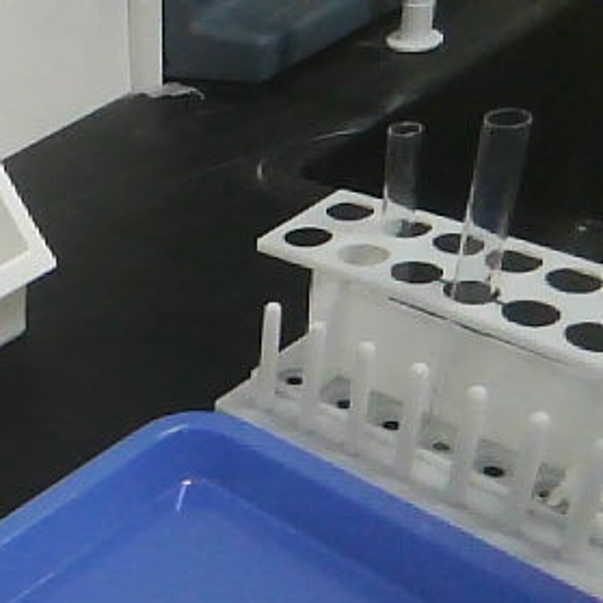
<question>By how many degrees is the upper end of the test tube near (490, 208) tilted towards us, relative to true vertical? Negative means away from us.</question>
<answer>11</answer>
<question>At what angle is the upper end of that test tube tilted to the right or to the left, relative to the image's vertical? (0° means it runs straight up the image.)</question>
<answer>right by 12°</answer>
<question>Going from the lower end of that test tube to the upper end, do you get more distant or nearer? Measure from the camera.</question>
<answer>nearer</answer>
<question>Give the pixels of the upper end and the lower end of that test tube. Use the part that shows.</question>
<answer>(510, 108) and (470, 303)</answer>
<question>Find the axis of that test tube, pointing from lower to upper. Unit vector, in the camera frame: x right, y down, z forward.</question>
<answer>(0.01, -0.73, -0.68)</answer>
